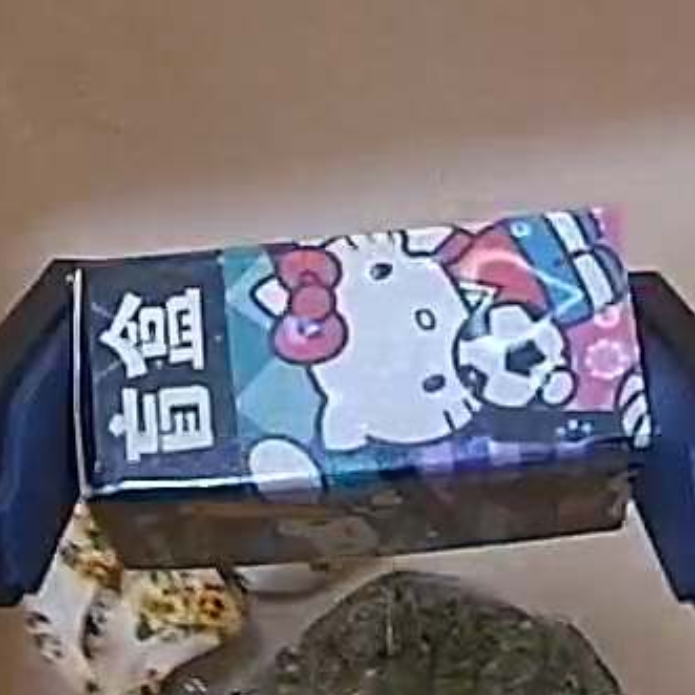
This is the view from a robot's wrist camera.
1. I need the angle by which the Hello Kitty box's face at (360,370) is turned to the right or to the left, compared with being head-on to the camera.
0°.
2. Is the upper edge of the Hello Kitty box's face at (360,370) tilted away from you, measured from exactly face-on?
Yes.
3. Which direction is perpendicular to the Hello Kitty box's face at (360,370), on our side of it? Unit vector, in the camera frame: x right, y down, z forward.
(-0.01, -0.50, -0.87)
